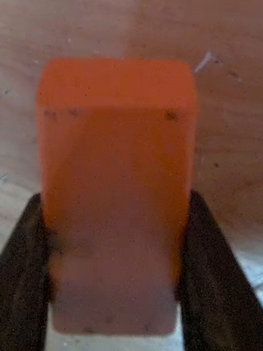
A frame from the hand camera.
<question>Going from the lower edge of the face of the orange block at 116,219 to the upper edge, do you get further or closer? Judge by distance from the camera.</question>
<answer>closer</answer>
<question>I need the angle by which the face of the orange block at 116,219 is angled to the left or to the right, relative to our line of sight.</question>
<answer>left by 2°</answer>
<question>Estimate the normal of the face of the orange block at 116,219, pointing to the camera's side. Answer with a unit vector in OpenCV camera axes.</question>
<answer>(0.00, 0.63, -0.78)</answer>
